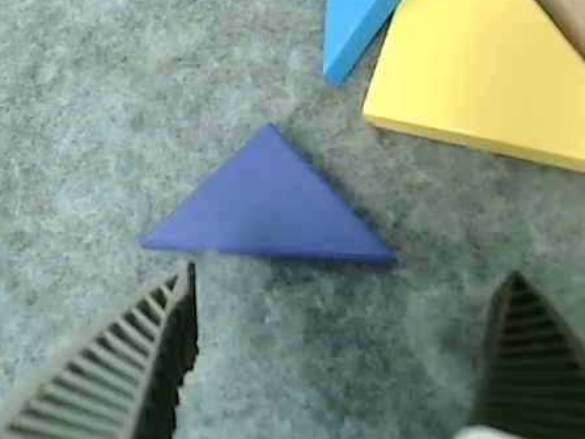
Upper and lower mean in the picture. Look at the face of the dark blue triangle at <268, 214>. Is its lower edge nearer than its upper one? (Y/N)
Y
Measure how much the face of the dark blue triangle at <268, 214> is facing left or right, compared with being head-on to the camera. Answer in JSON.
{"direction": "left", "degrees": 18}
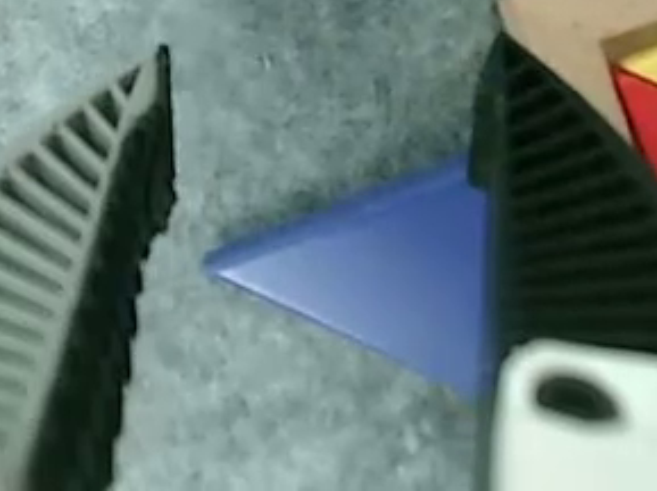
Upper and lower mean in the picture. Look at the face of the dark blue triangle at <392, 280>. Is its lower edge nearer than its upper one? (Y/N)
N
